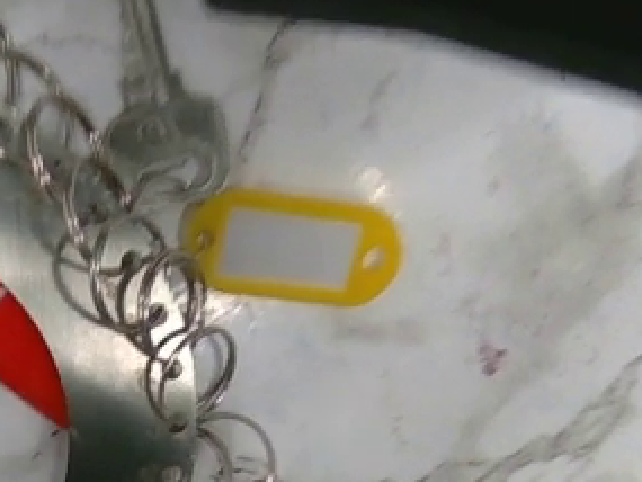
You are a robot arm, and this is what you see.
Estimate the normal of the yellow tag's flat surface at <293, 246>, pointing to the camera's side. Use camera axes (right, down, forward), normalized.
x=0.45, y=0.04, z=-0.89

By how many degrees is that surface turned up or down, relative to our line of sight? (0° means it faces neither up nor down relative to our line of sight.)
Down by 3 degrees

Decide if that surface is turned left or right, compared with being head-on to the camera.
Right

